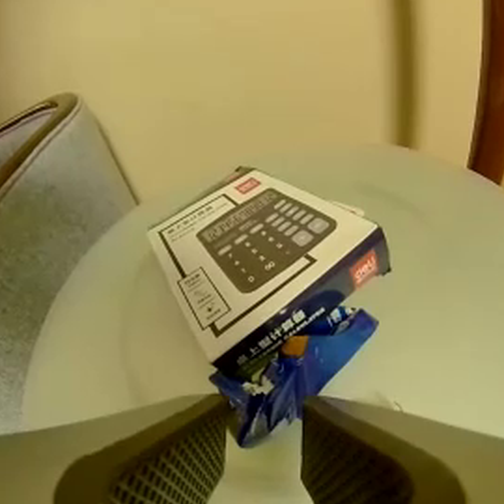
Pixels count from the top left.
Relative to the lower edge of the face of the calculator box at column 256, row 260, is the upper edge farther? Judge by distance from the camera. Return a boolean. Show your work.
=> Normal (right, down, forward): [-0.35, -0.69, -0.64]
Result: True
